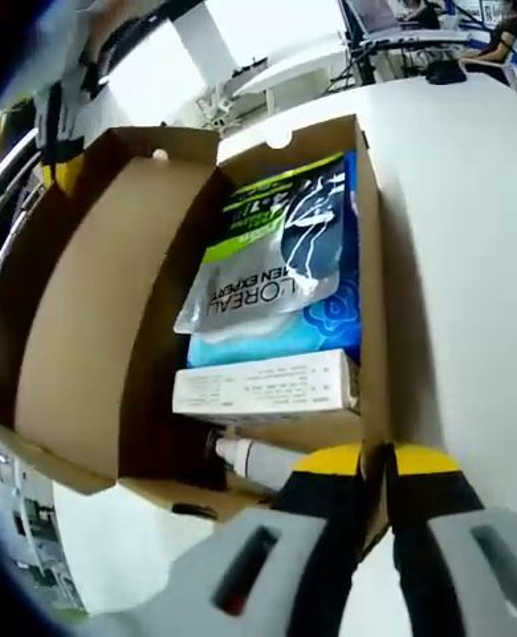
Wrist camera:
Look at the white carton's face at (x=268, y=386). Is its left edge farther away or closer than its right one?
farther away
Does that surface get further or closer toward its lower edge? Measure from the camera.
closer
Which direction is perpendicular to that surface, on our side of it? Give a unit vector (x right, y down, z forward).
[-0.54, -0.51, -0.66]
